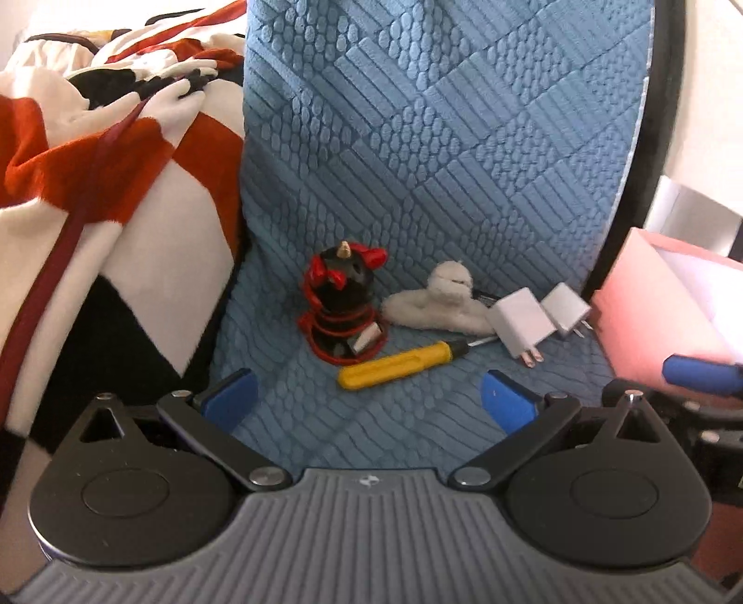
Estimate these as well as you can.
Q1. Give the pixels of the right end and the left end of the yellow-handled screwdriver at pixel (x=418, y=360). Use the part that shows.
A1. (x=496, y=335) and (x=338, y=382)

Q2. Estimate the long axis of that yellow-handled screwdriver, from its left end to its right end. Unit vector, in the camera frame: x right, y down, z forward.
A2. x=0.91, y=-0.18, z=0.37

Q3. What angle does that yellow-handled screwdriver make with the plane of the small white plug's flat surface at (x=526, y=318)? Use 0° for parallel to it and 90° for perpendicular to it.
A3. 5 degrees.

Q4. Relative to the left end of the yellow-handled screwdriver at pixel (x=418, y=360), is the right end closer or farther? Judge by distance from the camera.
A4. Farther.

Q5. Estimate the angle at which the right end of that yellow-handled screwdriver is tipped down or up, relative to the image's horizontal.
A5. Up by 16 degrees.

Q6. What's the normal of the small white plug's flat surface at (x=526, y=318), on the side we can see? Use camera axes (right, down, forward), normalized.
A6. x=0.16, y=-0.49, z=-0.86

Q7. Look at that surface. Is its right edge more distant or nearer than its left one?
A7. More distant.

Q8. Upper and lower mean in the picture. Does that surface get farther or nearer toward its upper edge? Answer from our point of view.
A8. Farther.

